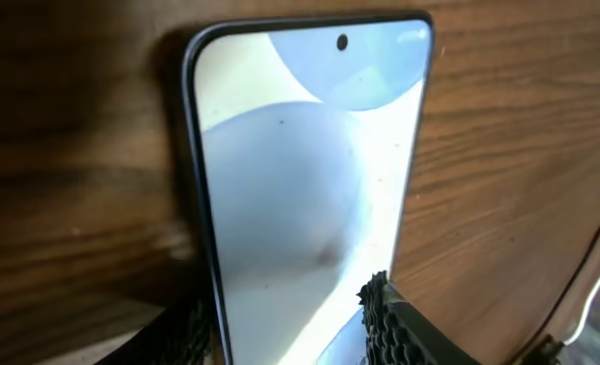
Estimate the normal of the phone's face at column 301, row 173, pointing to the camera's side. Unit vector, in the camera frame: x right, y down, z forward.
(0.55, 0.36, -0.76)

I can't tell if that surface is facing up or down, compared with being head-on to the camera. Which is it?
Down.

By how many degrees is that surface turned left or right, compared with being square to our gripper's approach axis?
30° right.

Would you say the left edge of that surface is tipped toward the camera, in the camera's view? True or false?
True.

